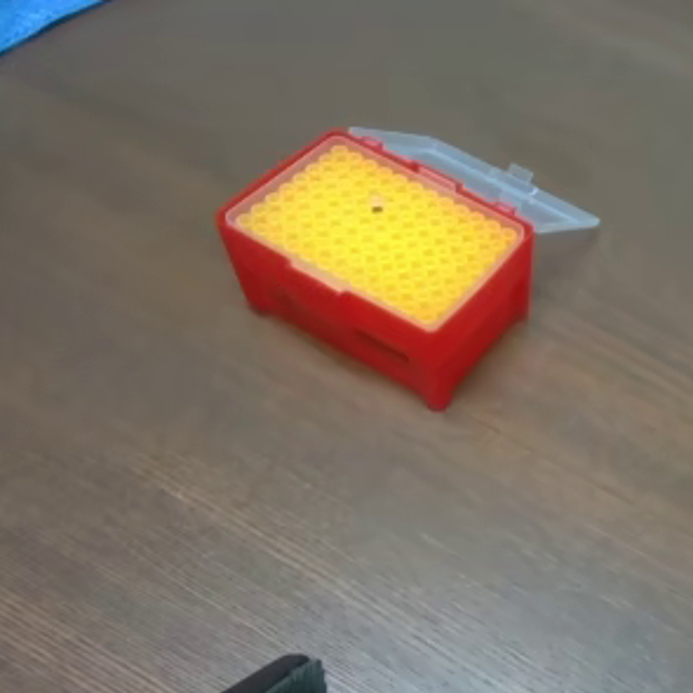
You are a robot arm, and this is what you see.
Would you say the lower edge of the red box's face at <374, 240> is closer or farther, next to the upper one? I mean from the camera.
closer
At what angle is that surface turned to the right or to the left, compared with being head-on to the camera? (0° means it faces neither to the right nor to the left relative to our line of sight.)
left by 6 deg
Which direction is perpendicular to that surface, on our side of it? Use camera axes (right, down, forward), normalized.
[-0.12, -0.62, -0.77]
